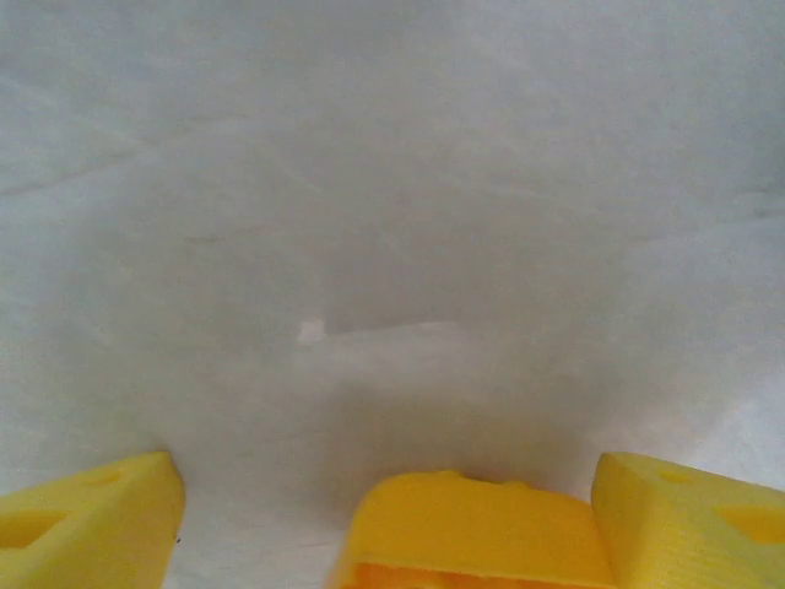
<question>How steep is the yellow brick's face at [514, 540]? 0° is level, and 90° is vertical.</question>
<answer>86°</answer>
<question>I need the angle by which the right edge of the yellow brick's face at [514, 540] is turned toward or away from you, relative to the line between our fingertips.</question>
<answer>away by 12°</answer>
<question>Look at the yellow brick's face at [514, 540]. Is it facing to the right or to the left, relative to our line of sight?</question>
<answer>right</answer>
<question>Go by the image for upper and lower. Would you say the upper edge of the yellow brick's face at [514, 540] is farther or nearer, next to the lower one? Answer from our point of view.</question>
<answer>farther</answer>
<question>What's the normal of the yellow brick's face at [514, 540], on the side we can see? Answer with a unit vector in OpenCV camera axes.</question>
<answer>(0.20, -0.89, -0.41)</answer>
